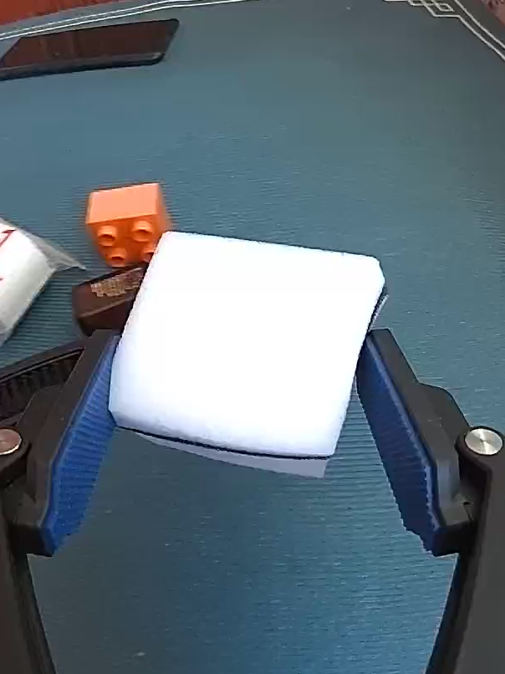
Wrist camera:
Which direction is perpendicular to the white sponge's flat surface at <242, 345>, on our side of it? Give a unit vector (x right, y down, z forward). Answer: (-0.09, -0.36, -0.93)
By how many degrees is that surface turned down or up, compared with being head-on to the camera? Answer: Up by 21 degrees.
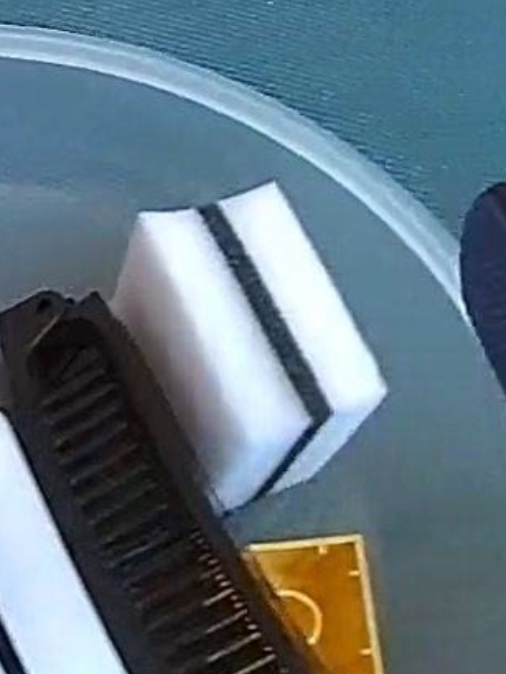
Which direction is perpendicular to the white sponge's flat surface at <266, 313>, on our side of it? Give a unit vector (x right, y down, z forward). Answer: (0.19, -0.49, -0.85)
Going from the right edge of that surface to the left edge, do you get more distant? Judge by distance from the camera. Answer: No.
